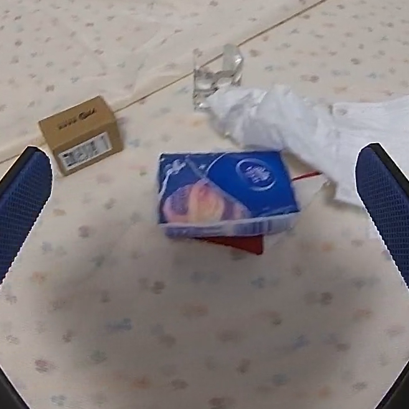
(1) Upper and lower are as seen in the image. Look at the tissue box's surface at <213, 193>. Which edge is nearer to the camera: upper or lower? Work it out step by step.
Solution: Normal (right, down, forward): x=-0.05, y=-0.52, z=-0.86
Result: lower
